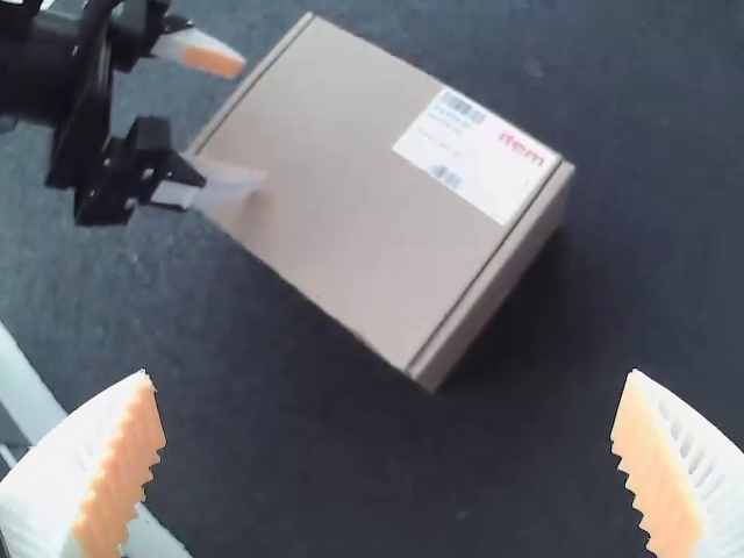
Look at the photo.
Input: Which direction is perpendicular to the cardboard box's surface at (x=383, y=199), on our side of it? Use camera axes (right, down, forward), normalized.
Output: x=-0.23, y=-0.22, z=-0.95
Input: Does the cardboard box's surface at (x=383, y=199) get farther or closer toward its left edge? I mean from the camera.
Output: Farther.
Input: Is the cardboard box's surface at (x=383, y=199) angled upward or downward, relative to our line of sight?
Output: Up.
